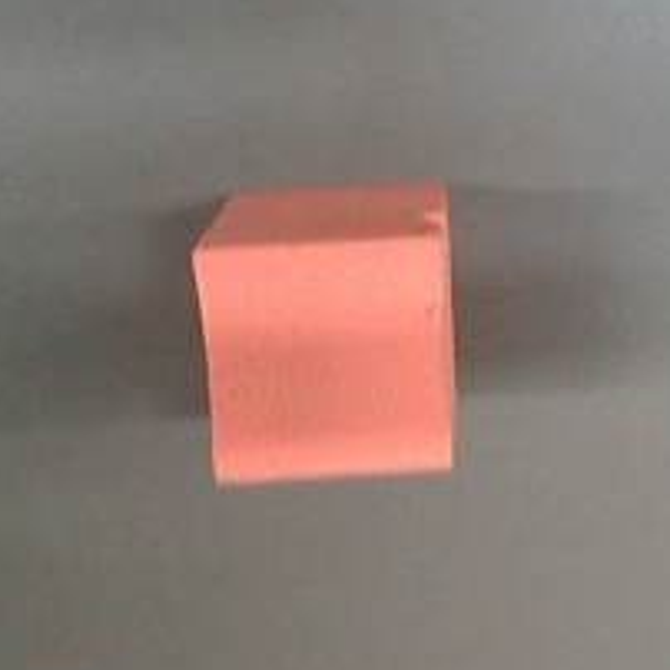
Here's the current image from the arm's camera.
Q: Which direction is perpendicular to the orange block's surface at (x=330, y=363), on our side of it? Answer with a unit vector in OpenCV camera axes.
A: [-0.10, 0.29, -0.95]
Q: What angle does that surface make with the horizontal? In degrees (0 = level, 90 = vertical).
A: 2°
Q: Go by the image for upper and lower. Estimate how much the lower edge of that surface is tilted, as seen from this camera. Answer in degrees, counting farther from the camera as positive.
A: 18
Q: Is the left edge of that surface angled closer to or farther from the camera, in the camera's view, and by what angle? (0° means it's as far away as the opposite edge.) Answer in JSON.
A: {"direction": "farther", "degrees": 6}
